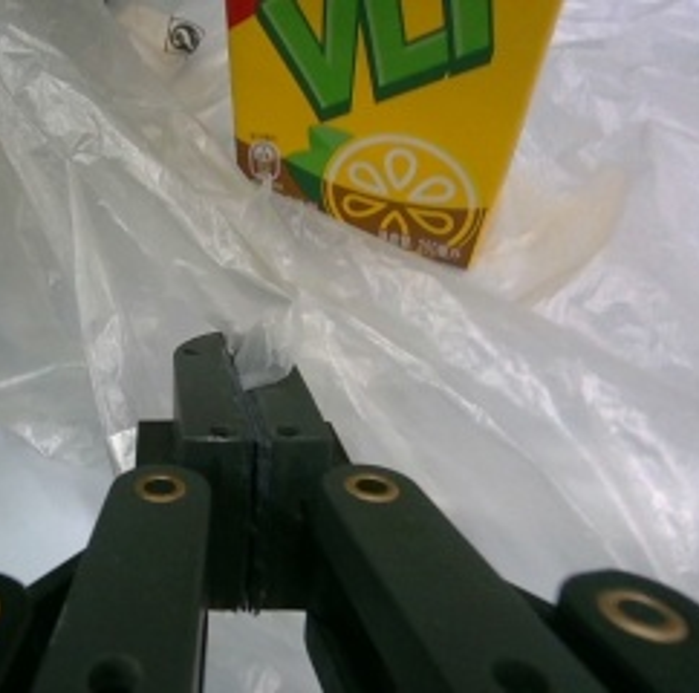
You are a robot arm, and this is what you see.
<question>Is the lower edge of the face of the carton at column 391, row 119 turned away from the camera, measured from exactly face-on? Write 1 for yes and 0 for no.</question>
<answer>1</answer>
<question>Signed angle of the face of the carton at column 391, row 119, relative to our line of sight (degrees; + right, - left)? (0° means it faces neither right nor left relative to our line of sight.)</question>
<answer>-18</answer>
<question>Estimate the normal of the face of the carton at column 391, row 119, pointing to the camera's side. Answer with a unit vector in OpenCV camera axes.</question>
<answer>(-0.33, 0.72, -0.61)</answer>
